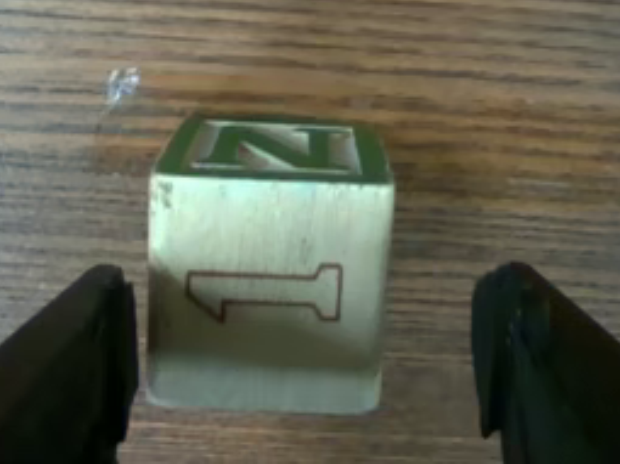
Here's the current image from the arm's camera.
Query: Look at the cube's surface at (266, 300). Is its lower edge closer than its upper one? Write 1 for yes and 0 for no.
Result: 0
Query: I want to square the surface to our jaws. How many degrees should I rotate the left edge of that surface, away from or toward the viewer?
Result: Turn it 2 degrees away from the viewer.
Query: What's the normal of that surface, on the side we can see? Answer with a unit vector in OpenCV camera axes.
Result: x=0.02, y=0.32, z=-0.95
